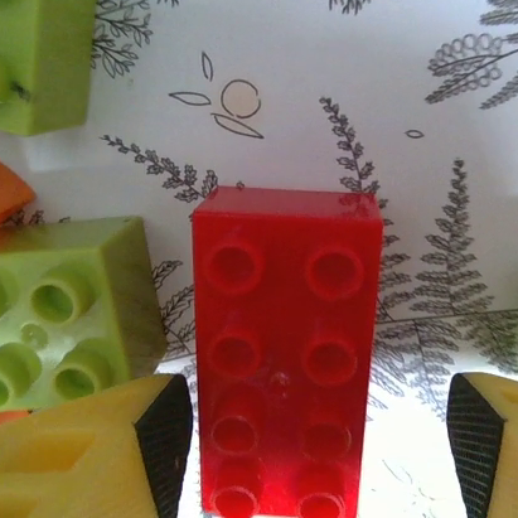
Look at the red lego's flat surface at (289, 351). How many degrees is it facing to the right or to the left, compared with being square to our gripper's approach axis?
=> Left by 1 deg.
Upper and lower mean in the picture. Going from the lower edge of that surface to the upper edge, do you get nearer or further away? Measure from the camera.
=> Nearer.
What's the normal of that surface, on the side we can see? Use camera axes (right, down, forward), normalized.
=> [-0.12, 0.37, -0.92]
